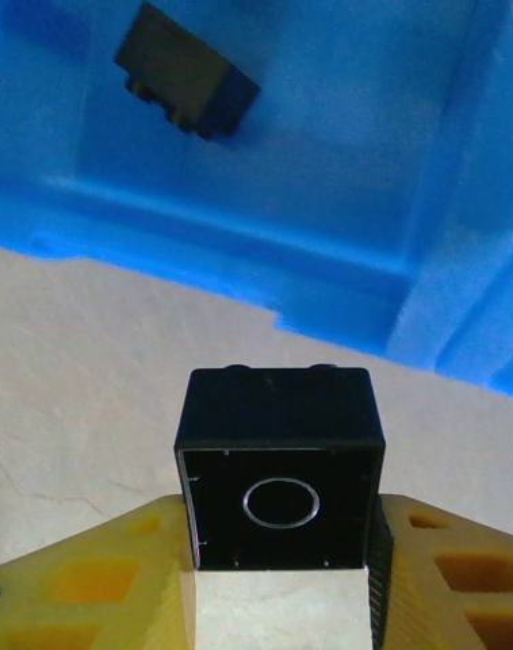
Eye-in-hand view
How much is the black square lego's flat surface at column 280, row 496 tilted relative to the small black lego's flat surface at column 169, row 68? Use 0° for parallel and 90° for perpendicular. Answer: 22°
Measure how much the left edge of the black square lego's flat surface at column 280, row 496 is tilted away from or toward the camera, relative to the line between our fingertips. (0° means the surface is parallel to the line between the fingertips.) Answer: 0°
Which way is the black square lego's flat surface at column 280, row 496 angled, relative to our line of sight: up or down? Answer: Down
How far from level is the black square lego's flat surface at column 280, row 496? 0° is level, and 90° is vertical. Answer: 20°
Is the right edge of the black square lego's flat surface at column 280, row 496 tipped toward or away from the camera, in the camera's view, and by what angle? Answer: 0°
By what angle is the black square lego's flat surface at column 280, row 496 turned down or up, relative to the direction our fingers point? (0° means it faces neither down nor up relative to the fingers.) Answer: Down by 2°
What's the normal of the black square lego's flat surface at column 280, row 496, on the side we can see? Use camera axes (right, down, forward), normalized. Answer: x=-0.04, y=0.47, z=-0.88
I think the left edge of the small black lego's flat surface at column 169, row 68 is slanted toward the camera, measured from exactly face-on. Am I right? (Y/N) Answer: N
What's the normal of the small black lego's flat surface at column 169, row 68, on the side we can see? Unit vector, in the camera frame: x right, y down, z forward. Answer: x=-0.27, y=0.18, z=-0.95
